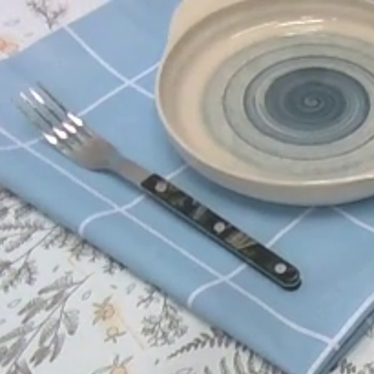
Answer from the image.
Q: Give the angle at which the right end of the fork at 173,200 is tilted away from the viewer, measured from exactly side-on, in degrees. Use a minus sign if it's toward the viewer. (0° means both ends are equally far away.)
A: -43
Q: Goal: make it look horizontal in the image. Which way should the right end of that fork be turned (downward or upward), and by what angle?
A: Turn it 32° upward
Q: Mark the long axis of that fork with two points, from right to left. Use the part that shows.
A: 302,281 and 16,101
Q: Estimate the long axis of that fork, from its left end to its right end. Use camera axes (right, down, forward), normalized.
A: (0.65, 0.39, -0.66)
